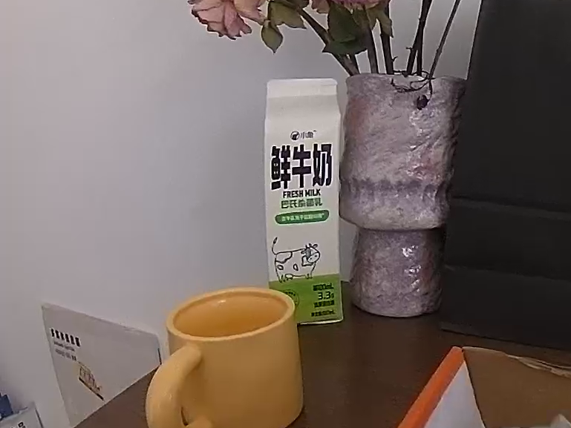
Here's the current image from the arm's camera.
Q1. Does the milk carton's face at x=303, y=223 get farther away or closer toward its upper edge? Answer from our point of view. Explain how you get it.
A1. Normal (right, down, forward): [0.04, 0.17, -0.98]
Result: closer

